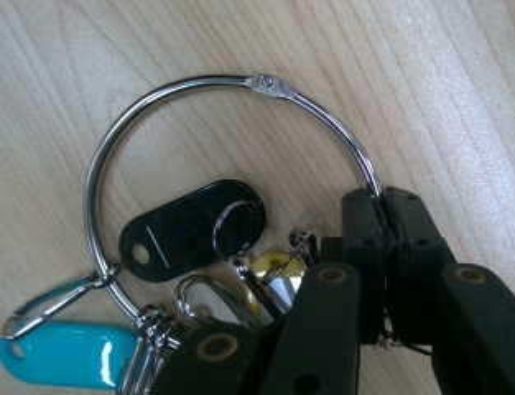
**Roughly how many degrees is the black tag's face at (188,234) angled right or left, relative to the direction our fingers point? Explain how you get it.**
Normal (right, down, forward): [-0.30, 0.08, -0.95]
Fingers: [0.23, -0.30, 0.93]
Result: 4° left

